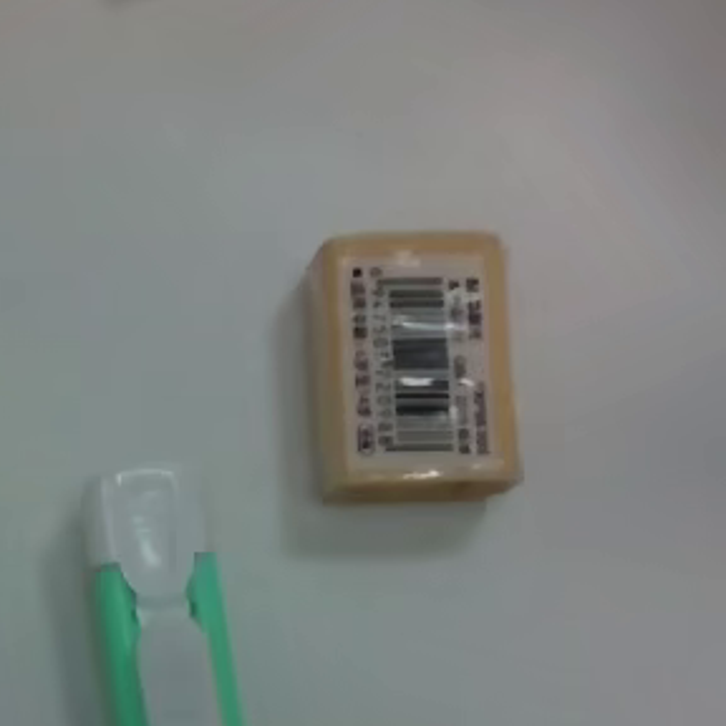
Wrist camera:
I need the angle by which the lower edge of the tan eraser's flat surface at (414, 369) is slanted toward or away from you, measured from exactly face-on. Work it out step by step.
Normal (right, down, forward): [0.26, -0.29, -0.92]
Result: 18° toward
